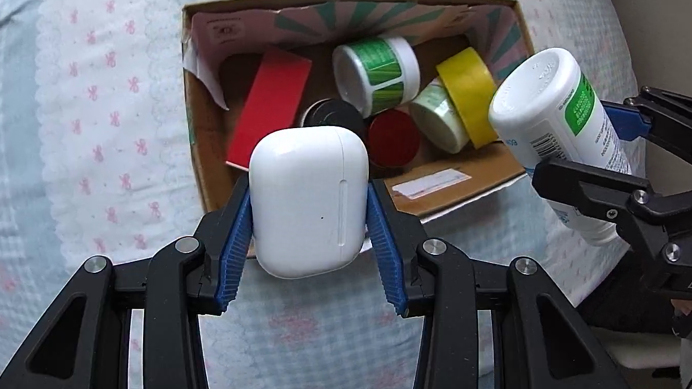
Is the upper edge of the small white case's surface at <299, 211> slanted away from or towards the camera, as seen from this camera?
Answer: towards the camera
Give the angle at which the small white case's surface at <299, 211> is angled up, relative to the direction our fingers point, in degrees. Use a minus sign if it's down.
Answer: 20
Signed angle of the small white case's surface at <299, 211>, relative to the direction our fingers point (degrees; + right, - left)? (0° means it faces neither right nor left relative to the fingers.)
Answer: 5
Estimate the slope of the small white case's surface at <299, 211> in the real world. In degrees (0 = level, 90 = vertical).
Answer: 6°
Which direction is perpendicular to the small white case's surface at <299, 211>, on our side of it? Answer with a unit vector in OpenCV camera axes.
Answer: (0.20, 0.19, -0.96)
